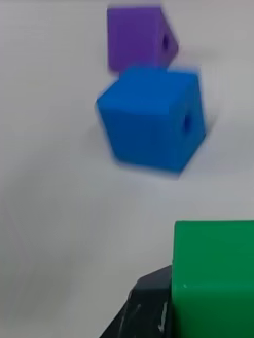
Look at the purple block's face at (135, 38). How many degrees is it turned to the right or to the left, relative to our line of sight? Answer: 18° left
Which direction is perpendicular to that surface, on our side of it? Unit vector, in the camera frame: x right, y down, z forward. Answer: x=-0.32, y=0.37, z=-0.87
